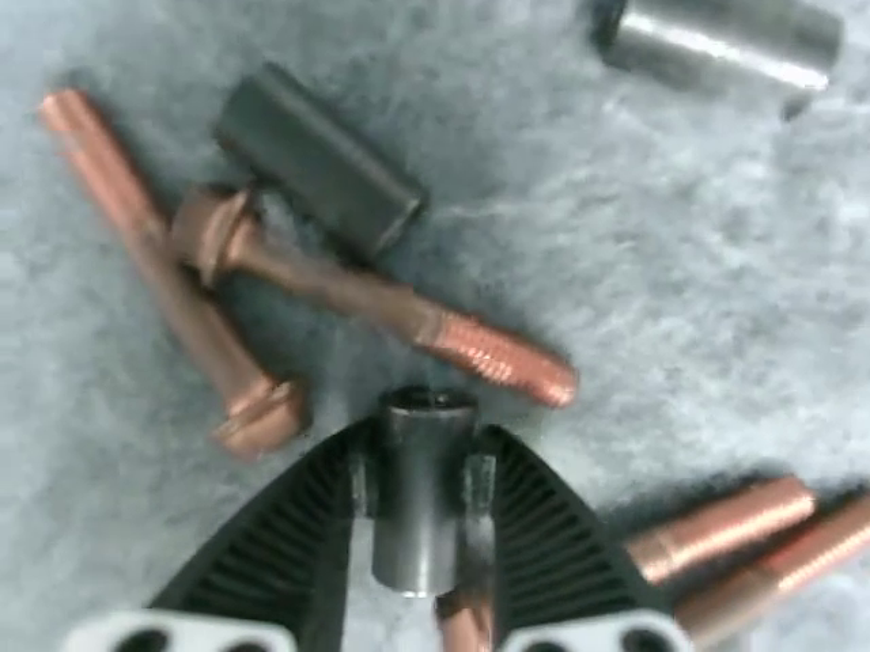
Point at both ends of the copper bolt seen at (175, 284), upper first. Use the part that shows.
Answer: (54, 93) and (278, 445)
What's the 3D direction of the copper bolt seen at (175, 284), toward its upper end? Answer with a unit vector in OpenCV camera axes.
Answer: x=-0.51, y=-0.85, z=-0.07
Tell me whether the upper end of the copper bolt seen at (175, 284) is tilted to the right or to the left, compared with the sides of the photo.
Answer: left
